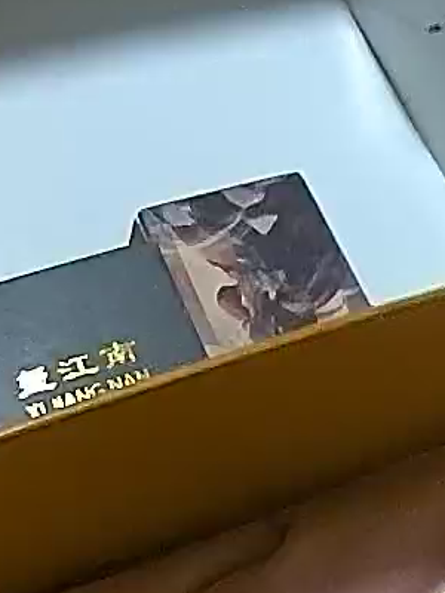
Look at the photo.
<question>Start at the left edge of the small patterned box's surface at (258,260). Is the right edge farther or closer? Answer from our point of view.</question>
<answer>Farther</answer>
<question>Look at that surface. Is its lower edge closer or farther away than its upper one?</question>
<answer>Closer</answer>
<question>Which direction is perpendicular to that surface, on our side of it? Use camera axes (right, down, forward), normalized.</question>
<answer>x=0.21, y=-0.51, z=-0.83</answer>
